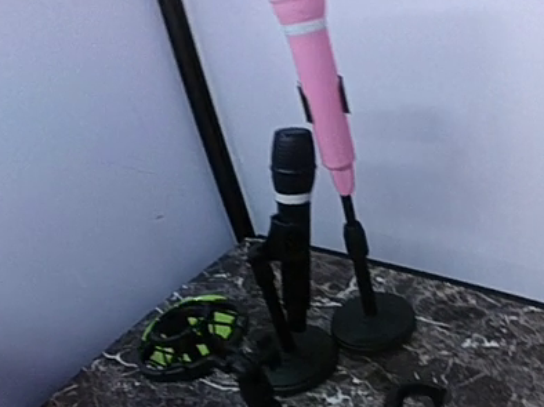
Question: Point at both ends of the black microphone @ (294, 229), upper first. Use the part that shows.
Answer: (291, 127) and (299, 331)

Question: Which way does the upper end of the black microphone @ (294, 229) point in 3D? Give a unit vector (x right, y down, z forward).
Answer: [-0.06, -0.92, -0.39]

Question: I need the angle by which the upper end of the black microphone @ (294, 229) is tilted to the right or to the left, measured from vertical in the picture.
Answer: Left by 2 deg

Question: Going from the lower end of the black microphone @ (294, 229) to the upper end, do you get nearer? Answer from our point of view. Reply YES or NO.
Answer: YES

